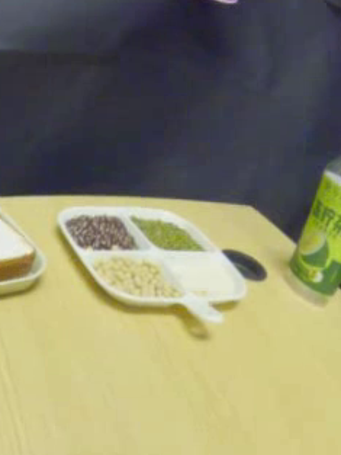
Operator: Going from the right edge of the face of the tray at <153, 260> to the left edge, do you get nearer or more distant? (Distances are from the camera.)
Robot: Nearer
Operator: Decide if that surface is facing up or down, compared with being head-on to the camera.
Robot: Up
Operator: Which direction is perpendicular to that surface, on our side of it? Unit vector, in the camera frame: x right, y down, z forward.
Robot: [0.28, -0.85, -0.44]
